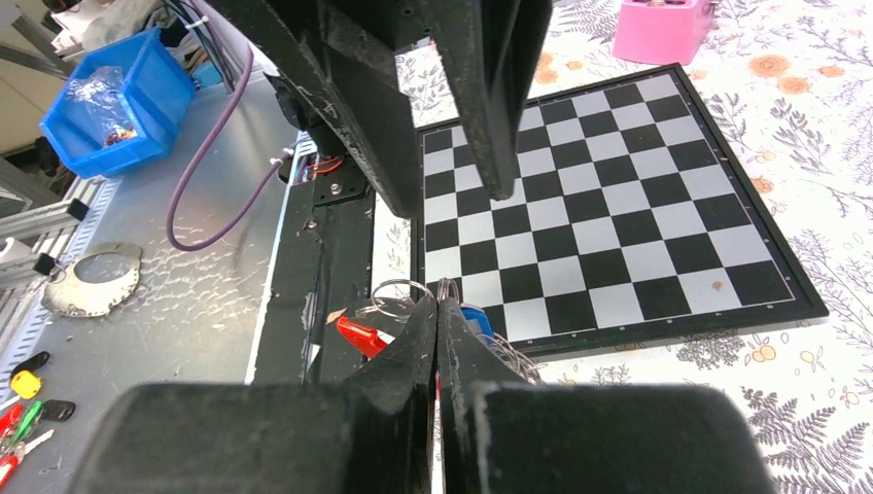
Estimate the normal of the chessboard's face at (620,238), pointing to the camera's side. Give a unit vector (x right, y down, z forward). (-0.28, -0.55, -0.78)
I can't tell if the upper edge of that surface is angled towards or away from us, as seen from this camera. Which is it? away from us
